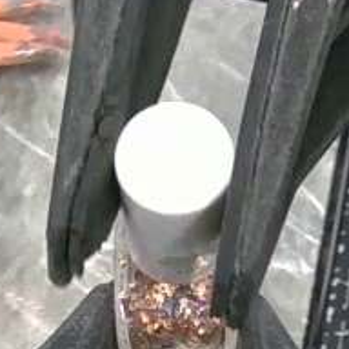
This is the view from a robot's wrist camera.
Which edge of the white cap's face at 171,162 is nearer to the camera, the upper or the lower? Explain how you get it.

Normal (right, down, forward): [0.04, -0.25, -0.97]
Result: the lower edge

